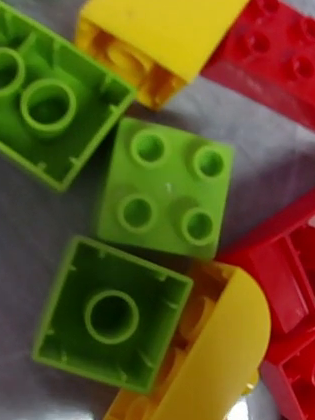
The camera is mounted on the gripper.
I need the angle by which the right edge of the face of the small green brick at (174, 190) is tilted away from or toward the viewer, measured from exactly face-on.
Away from the viewer by 21°.
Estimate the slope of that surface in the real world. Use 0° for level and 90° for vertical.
3°.
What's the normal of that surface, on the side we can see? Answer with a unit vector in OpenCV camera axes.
x=0.31, y=-0.04, z=-0.95
